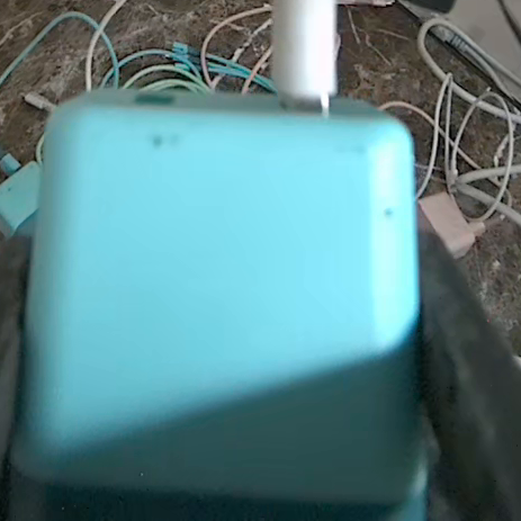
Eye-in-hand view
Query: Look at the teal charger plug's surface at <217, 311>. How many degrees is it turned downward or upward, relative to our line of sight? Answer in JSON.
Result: {"direction": "down", "degrees": 16}
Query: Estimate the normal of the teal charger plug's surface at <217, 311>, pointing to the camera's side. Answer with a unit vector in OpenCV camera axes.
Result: [0.04, 0.22, -0.97]
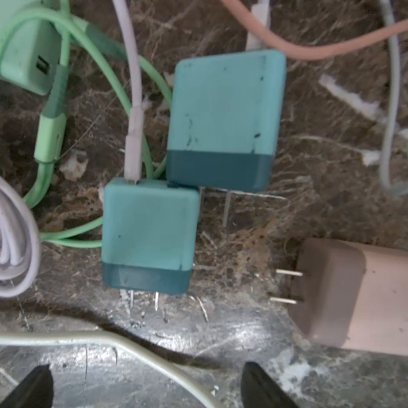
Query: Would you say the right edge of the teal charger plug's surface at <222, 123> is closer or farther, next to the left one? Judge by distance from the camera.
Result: closer
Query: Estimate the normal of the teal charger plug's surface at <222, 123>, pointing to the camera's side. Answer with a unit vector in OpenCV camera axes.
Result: [-0.27, 0.09, -0.96]
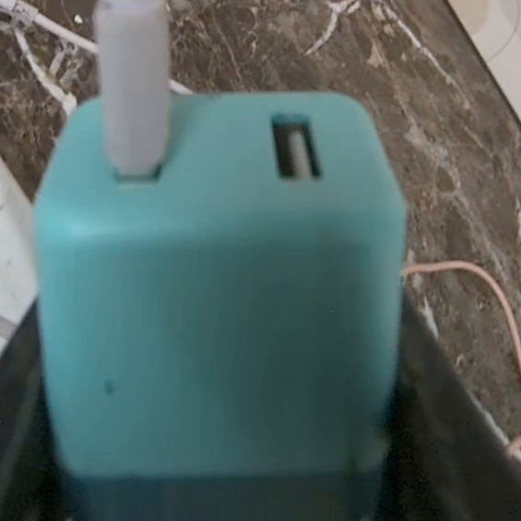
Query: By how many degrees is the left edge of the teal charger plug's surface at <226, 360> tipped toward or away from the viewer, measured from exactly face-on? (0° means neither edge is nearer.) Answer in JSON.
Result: {"direction": "toward", "degrees": 2}
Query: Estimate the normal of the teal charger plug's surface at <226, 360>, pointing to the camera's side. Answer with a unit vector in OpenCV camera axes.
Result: [0.08, 0.56, -0.83]
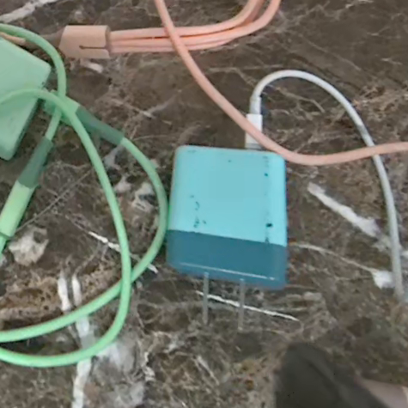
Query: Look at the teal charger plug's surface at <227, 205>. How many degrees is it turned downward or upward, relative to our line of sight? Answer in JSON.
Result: {"direction": "up", "degrees": 12}
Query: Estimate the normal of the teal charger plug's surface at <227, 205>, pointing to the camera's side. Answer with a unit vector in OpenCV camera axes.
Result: [-0.09, -0.21, -0.97]
